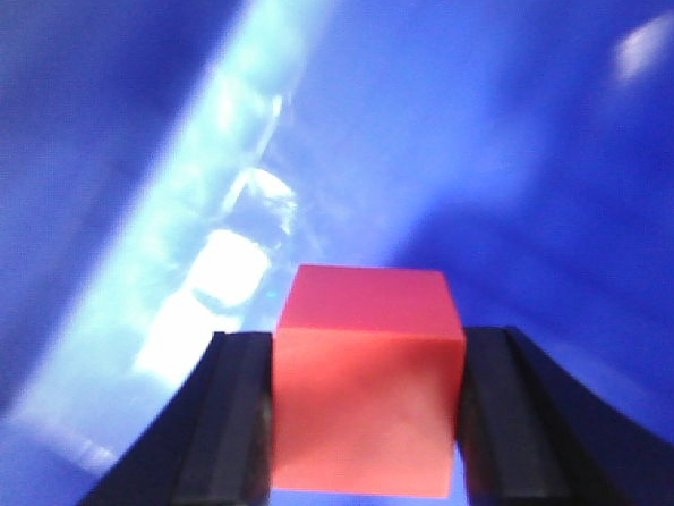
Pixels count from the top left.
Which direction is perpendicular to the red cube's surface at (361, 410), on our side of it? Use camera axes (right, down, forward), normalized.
(-0.05, 0.34, -0.94)

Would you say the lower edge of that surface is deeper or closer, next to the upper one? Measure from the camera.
deeper

